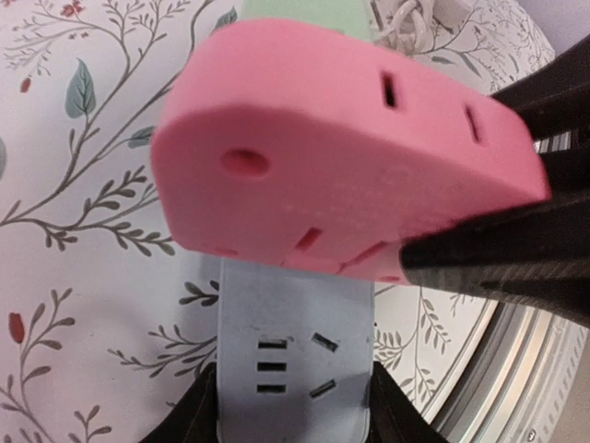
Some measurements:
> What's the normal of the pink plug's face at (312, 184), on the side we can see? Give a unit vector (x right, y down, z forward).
(-0.09, 0.90, -0.42)
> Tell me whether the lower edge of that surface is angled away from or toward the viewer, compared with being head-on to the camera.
Away
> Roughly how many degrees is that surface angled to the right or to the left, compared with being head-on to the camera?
7° left
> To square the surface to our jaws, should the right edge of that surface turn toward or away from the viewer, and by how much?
Turn it 5° away from the viewer
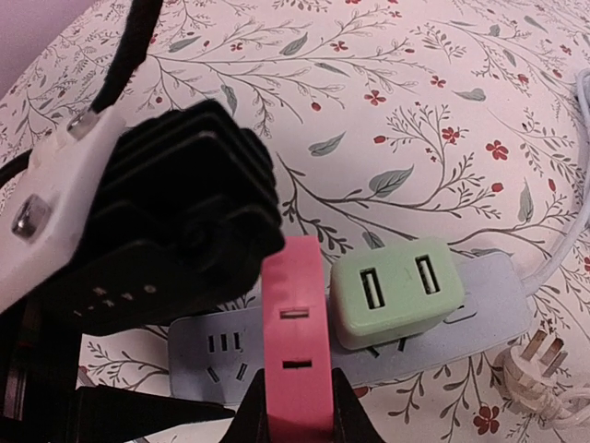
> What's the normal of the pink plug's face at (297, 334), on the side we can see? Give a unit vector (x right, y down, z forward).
(-0.04, -0.42, -0.91)
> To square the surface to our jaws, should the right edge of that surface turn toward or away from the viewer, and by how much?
Turn it 1° away from the viewer
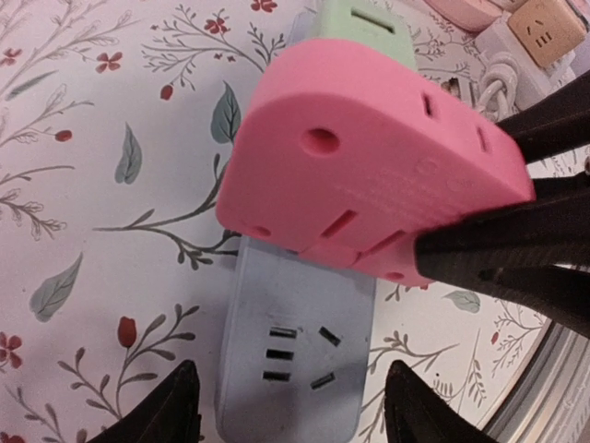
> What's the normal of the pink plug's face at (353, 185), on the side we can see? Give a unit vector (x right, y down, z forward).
(-0.17, 0.85, -0.49)
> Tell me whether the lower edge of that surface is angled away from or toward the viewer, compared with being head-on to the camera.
Away
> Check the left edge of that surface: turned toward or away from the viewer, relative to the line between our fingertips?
Away
